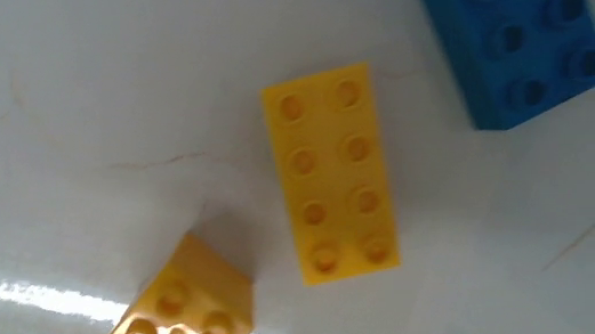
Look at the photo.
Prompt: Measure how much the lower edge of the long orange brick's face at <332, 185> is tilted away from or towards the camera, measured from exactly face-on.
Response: 6 degrees away

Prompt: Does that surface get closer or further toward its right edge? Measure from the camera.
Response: Further

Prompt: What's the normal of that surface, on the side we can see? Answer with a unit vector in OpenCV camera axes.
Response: (0.08, 0.07, -0.99)

